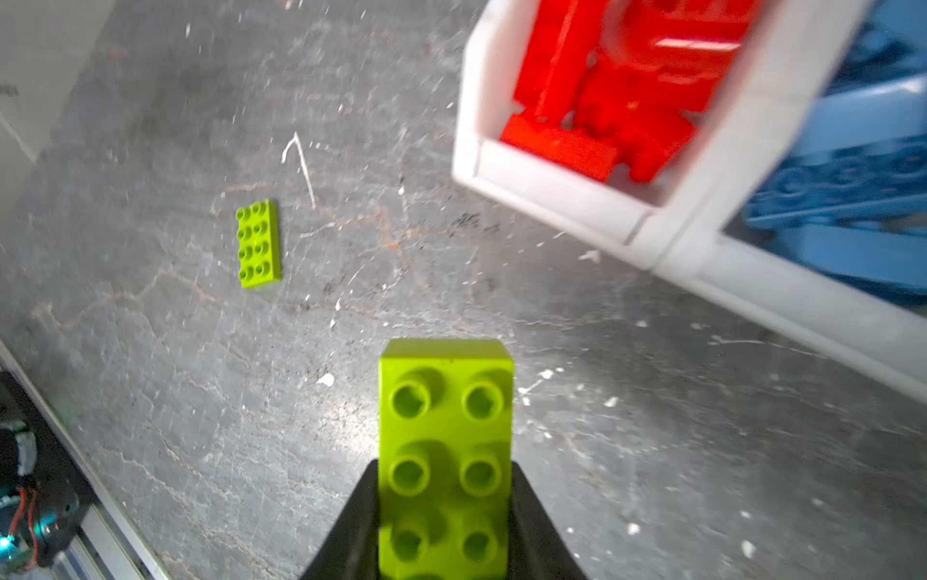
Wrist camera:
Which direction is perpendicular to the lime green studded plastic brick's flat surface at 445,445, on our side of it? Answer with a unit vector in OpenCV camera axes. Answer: (0.06, 0.02, -1.00)
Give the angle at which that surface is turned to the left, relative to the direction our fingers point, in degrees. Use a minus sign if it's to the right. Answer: 0
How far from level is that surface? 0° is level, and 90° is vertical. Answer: 19 degrees
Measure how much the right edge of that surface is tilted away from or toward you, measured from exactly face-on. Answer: Away from me by 1 degree
